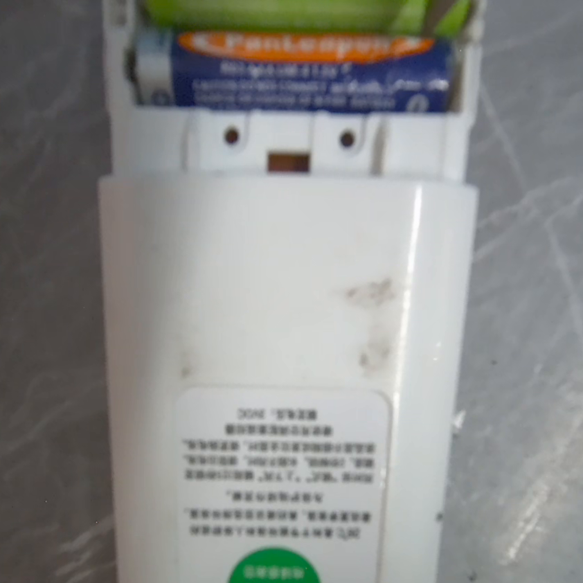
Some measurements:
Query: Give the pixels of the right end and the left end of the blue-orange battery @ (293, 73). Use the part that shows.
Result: (453, 77) and (135, 69)
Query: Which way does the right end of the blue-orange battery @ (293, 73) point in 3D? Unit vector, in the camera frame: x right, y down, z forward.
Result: (1.00, 0.04, 0.01)
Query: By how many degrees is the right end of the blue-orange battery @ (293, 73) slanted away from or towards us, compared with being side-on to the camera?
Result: 0°
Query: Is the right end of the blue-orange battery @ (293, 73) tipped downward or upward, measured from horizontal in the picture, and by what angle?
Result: 2° downward
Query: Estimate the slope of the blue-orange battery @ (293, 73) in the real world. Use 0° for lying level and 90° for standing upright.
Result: 7°
